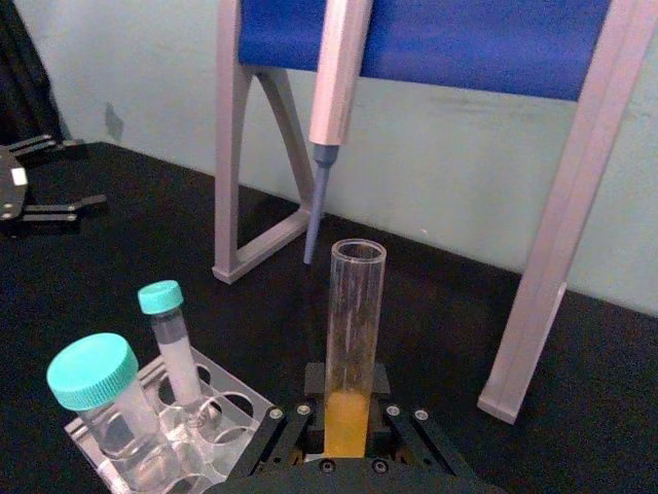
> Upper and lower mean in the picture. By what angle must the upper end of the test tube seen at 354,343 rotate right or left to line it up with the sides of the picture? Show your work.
Ends: upper 364,239; lower 342,458
Result: turn it 6° left
